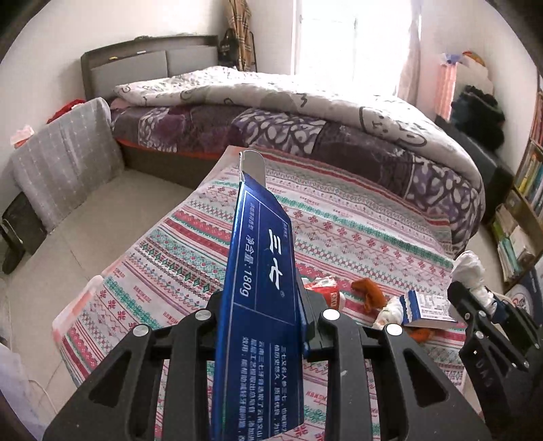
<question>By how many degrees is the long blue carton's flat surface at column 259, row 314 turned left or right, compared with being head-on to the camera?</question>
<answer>46 deg right.</answer>
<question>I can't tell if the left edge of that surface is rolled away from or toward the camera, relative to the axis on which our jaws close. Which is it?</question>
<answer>Toward the camera.</answer>
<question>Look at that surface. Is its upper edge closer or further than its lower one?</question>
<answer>Further.</answer>
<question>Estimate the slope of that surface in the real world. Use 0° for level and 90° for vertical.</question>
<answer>45 deg.</answer>
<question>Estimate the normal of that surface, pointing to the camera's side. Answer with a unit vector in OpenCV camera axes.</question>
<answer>[0.73, -0.50, -0.46]</answer>
